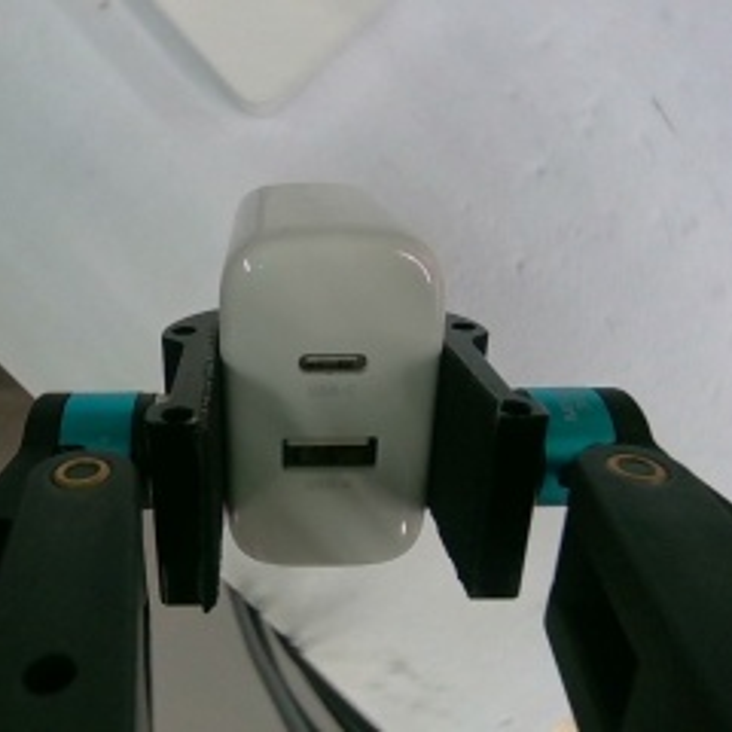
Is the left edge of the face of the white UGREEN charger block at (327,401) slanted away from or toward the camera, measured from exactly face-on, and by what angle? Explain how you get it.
Normal (right, down, forward): x=0.16, y=0.31, z=-0.94
Result: Toward the camera by 6°
